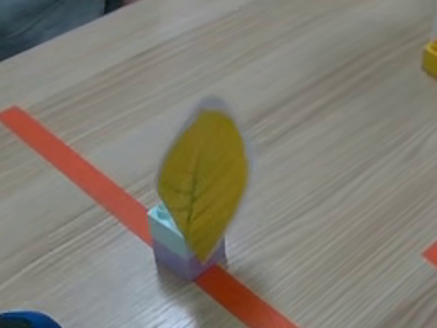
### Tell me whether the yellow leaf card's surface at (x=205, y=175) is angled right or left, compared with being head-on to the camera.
right

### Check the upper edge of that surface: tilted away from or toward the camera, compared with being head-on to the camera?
toward

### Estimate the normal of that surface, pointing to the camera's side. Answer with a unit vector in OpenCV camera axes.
(0.66, 0.45, -0.60)

